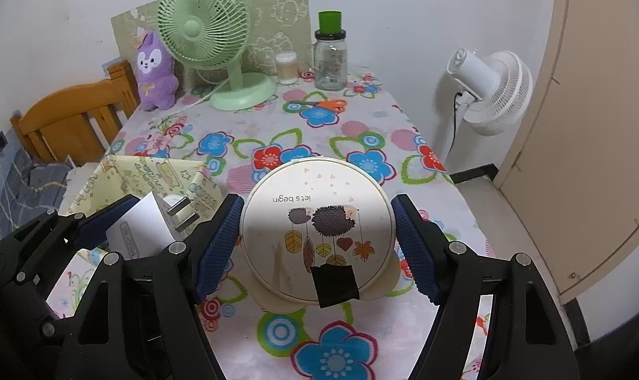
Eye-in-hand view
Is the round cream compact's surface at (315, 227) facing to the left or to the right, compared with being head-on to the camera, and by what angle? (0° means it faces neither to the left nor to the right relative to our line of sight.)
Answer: left by 1 degree
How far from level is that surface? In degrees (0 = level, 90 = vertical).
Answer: 17 degrees
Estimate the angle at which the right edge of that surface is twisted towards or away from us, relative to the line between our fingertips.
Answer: towards by 1 degree
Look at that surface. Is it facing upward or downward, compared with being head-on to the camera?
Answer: up
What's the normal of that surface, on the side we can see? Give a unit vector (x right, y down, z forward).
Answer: [-0.01, -0.38, -0.93]
